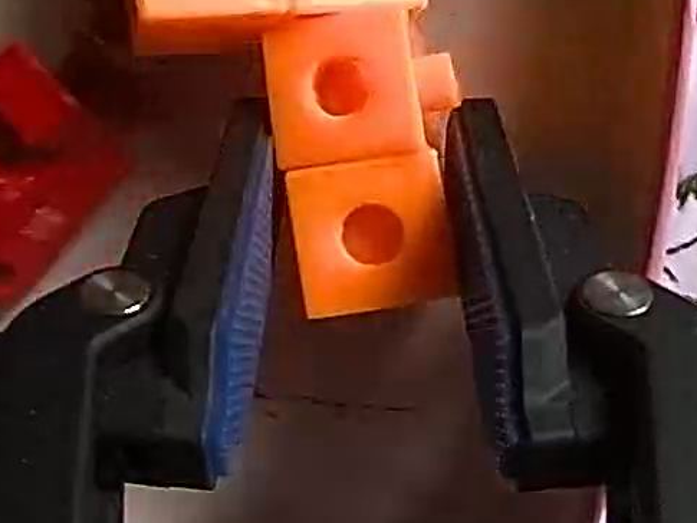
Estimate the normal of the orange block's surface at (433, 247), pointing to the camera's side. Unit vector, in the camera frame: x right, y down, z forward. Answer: (0.04, 0.08, -1.00)
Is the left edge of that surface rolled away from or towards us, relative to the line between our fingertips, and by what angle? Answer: 3° towards.
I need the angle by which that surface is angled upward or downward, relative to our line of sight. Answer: 4° down.
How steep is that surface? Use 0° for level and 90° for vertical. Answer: 15°.
